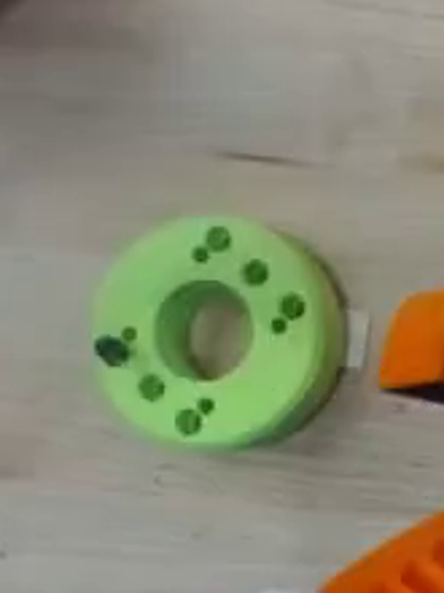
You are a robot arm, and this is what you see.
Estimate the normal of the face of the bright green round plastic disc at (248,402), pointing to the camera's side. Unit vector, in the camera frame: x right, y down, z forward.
[-0.50, -0.17, -0.85]
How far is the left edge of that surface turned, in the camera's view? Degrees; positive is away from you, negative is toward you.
29
